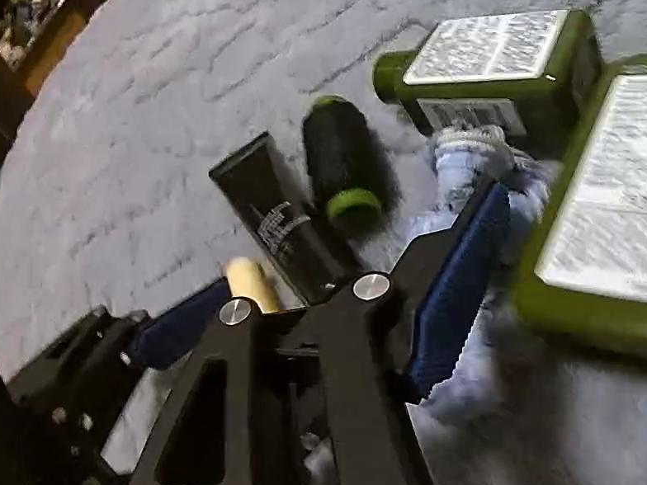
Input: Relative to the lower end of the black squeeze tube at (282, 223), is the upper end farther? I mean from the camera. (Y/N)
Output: Y
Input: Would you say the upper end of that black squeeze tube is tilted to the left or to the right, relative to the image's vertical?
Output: To the left.
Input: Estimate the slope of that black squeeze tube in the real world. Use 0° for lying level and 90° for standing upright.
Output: 35 deg.
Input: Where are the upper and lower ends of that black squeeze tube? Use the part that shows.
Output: (235, 150) and (336, 292)
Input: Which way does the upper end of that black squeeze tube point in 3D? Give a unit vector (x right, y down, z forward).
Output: x=-0.62, y=-0.76, z=0.19
